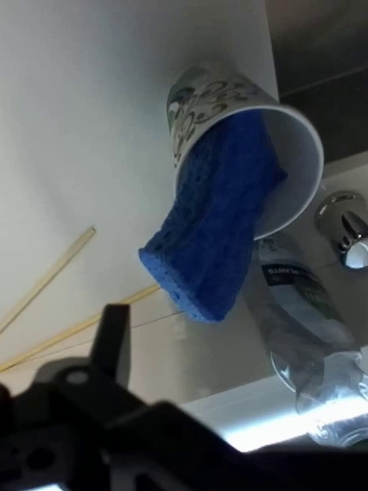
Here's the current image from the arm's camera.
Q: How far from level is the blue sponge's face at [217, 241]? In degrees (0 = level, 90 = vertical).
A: 44°
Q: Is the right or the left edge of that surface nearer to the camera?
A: The left edge
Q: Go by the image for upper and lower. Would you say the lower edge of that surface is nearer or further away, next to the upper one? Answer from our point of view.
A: Further away
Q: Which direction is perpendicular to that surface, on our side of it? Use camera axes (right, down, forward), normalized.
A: x=0.74, y=0.11, z=-0.66
